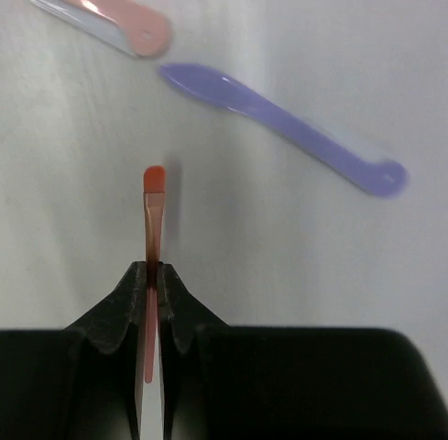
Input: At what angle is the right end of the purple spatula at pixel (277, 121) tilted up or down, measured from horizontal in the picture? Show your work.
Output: Ends: right (400, 190); left (164, 59)
Result: 29° down.
